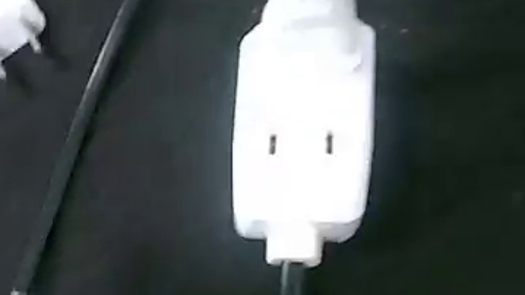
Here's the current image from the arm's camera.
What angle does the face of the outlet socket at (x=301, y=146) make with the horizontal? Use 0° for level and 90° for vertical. 14°
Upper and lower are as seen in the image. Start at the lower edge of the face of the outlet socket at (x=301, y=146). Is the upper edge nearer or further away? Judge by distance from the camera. further away
